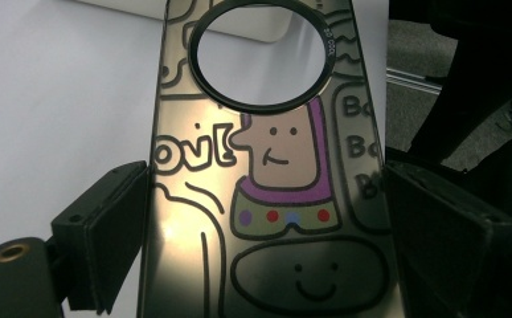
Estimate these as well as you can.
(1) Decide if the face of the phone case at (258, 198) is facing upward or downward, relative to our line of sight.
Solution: up
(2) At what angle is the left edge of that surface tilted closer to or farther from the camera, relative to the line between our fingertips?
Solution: farther by 1 degree
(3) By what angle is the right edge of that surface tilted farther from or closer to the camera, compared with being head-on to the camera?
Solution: farther by 3 degrees
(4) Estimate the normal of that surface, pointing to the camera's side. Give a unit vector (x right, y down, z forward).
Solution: [0.05, -0.33, -0.94]
